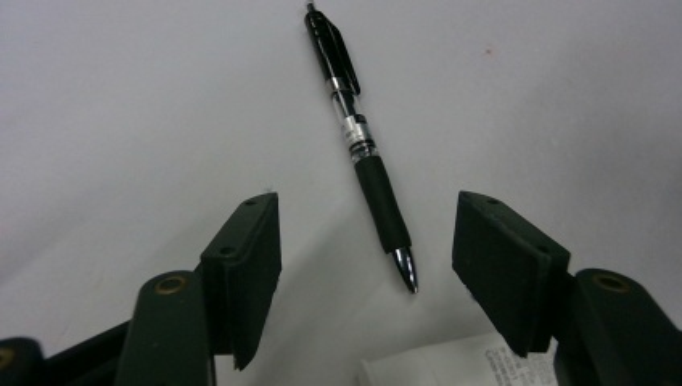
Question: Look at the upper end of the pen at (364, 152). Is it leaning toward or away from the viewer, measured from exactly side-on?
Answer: away

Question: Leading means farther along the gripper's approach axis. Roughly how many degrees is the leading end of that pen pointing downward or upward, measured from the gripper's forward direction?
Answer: up by 49°

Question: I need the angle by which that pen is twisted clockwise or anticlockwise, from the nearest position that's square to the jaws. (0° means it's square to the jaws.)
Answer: anticlockwise by 19°

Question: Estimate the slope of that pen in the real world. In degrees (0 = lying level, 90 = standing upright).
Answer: 1°

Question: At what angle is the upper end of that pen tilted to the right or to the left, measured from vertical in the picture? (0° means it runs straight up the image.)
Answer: left by 19°

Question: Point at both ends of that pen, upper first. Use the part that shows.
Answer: (313, 0) and (411, 293)

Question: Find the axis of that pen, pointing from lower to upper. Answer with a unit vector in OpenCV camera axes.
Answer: (-0.25, -0.88, 0.39)

